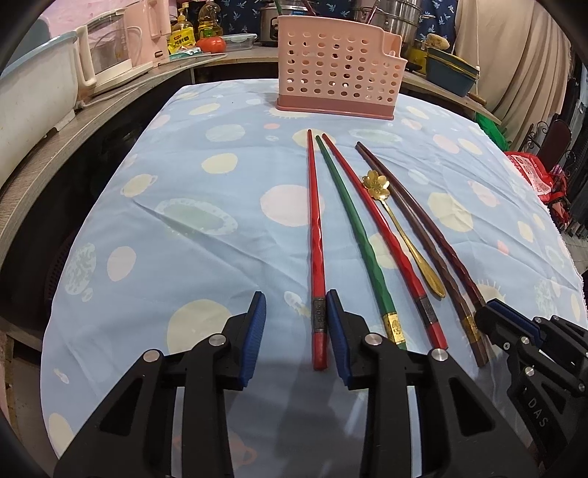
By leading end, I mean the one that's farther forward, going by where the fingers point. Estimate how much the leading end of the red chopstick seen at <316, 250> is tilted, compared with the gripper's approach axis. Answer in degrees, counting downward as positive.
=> -38
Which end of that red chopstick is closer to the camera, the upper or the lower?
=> the lower end
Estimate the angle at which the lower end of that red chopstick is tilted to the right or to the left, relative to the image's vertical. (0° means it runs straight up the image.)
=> 3° to the right
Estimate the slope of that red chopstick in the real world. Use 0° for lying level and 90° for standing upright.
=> 1°
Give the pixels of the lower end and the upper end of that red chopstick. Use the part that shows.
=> <320, 370> and <308, 129>
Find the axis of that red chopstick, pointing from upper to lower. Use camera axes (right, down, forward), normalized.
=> [-0.02, 0.80, -0.60]
